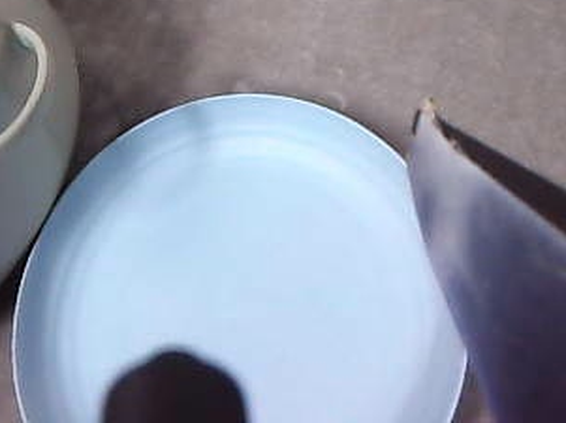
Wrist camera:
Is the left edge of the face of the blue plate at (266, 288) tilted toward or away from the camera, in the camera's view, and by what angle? 12 degrees away from the camera
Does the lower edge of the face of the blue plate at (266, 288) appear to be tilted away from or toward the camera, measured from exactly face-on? toward the camera
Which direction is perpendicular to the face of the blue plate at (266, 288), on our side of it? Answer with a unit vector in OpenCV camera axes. (-0.19, -0.36, -0.91)
